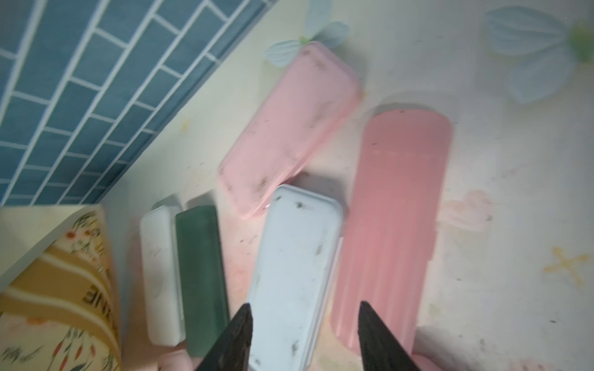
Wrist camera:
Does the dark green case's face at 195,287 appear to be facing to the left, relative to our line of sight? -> yes
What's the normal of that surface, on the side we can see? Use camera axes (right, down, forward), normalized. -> (-0.45, -0.10, -0.89)
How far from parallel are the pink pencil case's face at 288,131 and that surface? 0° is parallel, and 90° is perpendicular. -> 1°
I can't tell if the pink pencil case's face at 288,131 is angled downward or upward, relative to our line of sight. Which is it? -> up
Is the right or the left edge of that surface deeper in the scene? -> left
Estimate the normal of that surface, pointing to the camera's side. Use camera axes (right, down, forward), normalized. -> (-0.46, -0.09, -0.88)
